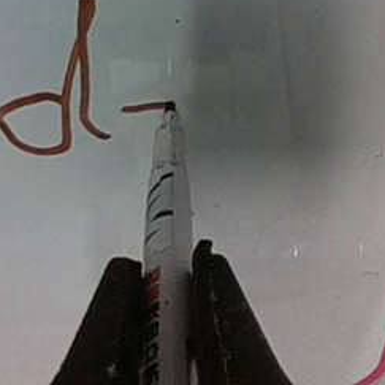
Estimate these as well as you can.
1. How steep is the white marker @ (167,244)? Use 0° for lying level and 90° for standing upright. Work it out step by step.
Ends: upper (169,103); lower (165,384)
Axis, lower to upper (right, down, forward): [-0.04, -0.47, 0.88]
Up: [-0.06, -0.30, -0.95]
Result: 44°.
